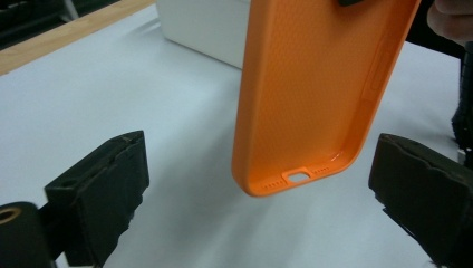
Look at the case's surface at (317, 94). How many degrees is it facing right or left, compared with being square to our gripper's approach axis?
27 degrees right.

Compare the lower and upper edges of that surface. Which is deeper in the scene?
Lower.

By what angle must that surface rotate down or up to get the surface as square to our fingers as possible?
Turn it 11 degrees up.

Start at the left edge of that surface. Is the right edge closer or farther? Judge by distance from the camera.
Farther.

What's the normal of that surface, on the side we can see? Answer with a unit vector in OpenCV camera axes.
x=0.45, y=0.43, z=-0.78

